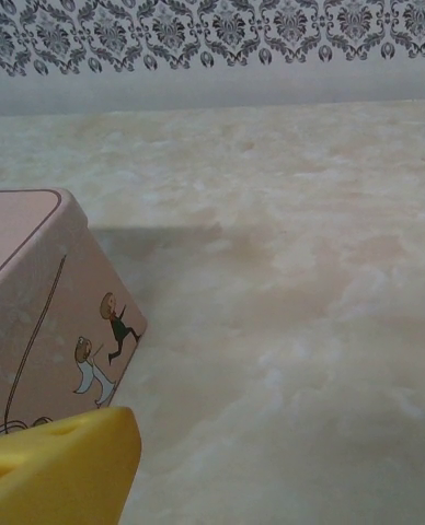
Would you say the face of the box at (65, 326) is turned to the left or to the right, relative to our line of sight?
Right.
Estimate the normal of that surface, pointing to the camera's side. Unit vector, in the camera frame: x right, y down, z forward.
[0.93, -0.01, -0.36]
